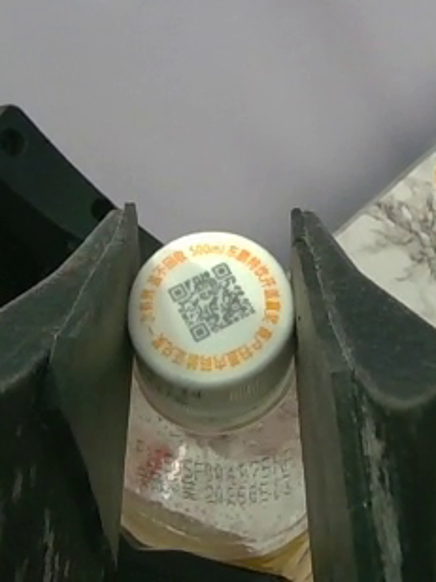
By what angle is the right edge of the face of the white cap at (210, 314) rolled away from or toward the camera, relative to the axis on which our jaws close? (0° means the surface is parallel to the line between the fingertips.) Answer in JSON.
{"direction": "none", "degrees": 0}
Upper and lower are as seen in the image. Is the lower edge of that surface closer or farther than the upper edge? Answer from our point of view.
Closer.
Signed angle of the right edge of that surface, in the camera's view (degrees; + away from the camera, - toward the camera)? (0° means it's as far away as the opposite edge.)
-4
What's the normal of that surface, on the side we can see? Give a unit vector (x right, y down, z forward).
x=-0.05, y=-0.42, z=-0.91
